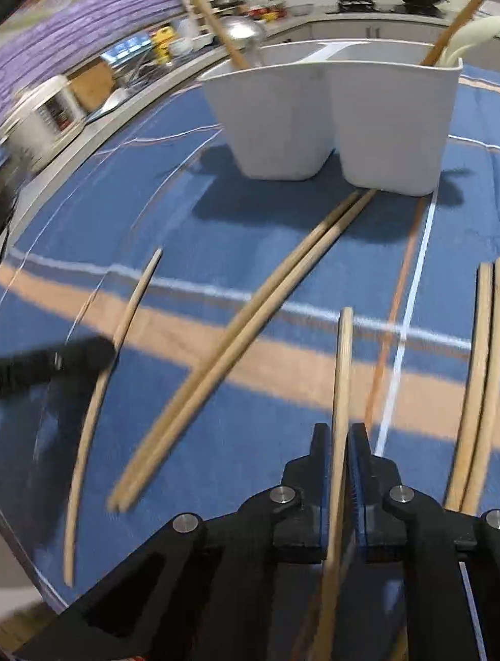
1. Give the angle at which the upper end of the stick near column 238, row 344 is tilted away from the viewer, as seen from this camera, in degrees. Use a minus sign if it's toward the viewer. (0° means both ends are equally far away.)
8
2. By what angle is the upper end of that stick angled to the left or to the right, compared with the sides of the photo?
right by 38 degrees
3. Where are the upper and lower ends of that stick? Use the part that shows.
column 375, row 191 and column 122, row 511
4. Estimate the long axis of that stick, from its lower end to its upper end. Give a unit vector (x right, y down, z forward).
[0.63, -0.76, 0.14]
